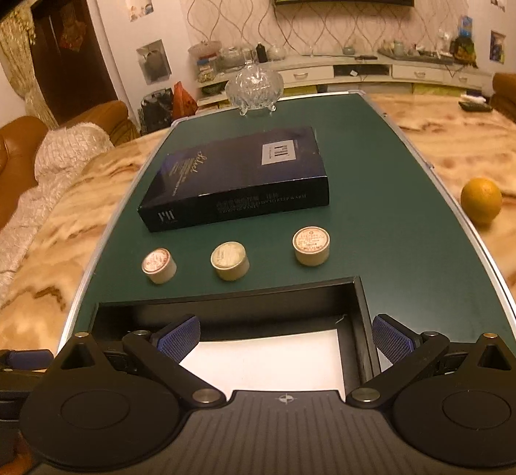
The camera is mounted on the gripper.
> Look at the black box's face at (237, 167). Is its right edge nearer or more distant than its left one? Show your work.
Normal (right, down, forward): (-0.21, -0.68, -0.71)
Result: Nearer
